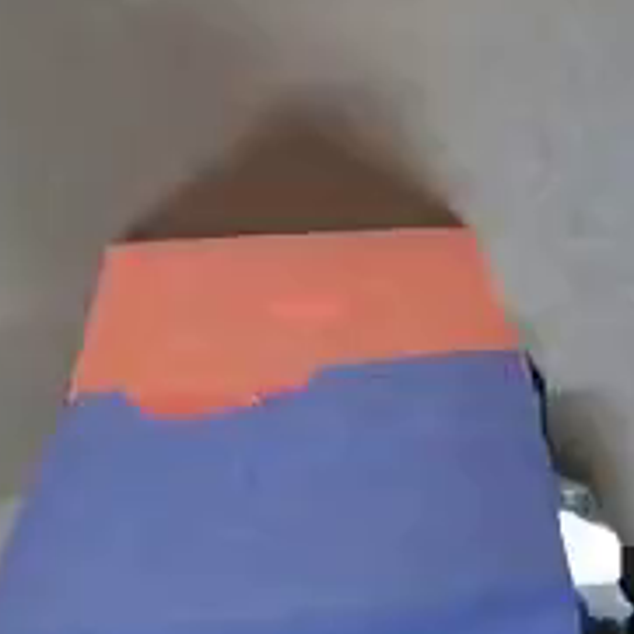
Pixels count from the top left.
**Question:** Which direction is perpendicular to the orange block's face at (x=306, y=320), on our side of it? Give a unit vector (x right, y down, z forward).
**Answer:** [-0.05, -0.92, -0.39]

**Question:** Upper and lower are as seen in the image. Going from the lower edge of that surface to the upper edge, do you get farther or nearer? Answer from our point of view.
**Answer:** farther

